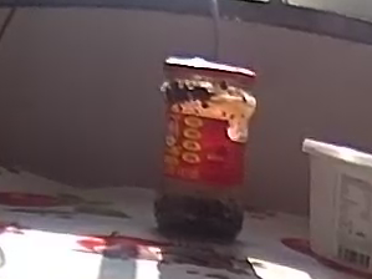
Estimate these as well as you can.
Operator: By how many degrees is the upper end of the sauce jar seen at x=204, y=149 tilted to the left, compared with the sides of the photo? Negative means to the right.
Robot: -5
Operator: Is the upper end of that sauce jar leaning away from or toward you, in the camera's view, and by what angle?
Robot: 6 deg toward.
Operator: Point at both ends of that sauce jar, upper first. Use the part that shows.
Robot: x=212, y=60 and x=195, y=239
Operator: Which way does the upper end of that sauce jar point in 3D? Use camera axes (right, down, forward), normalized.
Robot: (0.12, -0.99, -0.09)
